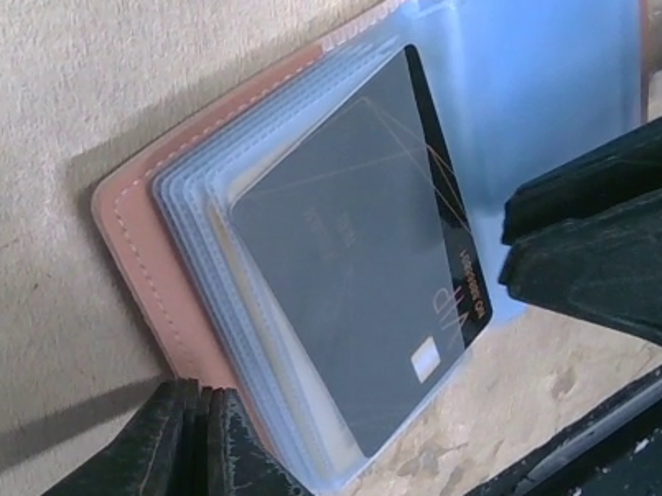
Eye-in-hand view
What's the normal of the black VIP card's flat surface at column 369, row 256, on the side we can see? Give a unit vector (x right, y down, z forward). x=0.65, y=0.28, z=-0.71
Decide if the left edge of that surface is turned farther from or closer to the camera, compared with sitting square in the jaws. closer to the camera
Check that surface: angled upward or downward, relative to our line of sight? downward
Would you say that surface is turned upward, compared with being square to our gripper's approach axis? yes
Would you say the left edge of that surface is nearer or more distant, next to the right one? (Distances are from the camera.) nearer
